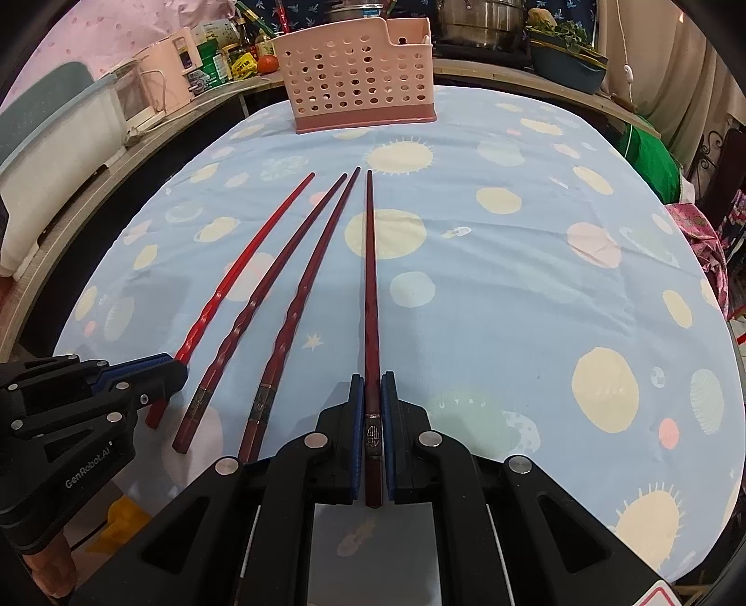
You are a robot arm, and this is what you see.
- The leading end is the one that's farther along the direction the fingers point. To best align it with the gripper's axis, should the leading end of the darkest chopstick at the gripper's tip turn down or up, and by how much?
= Turn it down by 39°
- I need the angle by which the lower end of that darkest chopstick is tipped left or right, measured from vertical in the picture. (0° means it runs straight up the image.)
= Right by 1°
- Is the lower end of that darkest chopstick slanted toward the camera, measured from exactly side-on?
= Yes
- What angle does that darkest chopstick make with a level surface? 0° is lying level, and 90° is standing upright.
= 3°
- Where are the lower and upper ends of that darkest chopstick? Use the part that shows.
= x=374, y=507 and x=369, y=170
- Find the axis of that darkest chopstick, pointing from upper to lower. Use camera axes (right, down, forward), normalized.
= (0.01, 0.79, -0.62)
